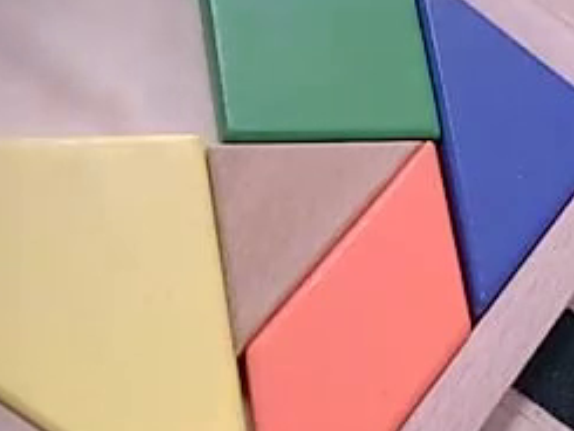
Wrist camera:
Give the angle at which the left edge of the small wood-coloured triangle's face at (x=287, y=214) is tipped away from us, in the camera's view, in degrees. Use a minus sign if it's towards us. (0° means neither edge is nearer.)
-6

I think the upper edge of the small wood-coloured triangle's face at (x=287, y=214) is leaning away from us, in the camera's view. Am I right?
Yes.

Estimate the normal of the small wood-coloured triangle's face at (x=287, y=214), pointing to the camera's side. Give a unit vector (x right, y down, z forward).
[0.09, -0.44, -0.89]

